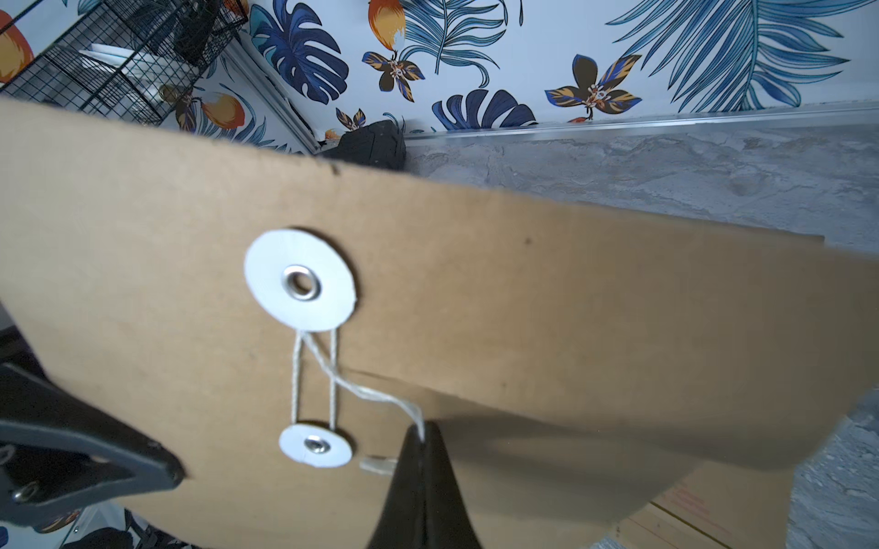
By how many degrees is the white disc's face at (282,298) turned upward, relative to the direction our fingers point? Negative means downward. -1
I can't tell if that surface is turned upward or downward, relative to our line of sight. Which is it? Downward
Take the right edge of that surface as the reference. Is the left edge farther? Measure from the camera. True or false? True
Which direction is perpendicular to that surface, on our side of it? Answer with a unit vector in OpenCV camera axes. x=-0.14, y=0.47, z=-0.87
